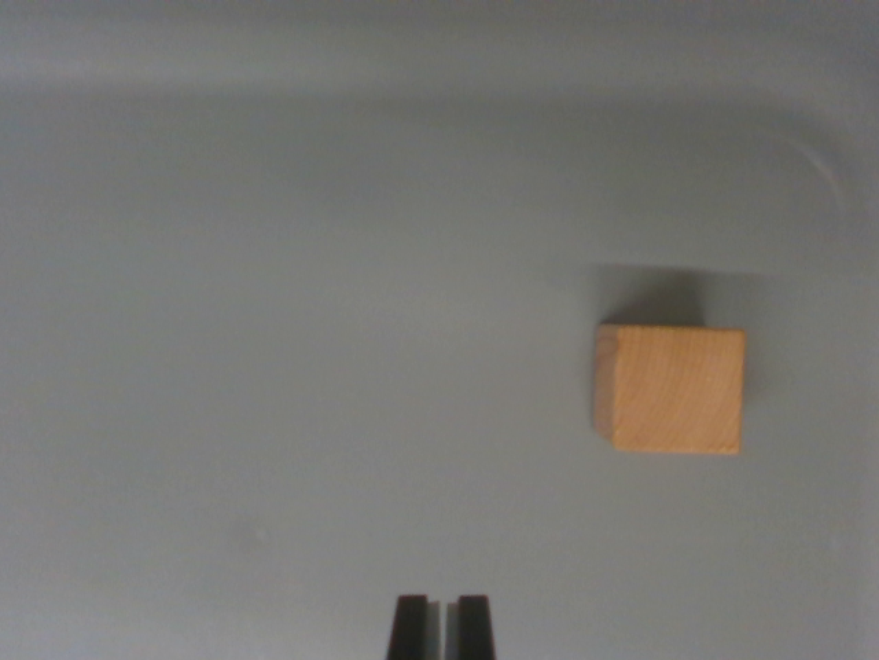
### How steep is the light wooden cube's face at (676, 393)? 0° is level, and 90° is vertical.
1°

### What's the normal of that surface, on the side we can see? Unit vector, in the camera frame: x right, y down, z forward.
(-0.01, 0.03, -1.00)

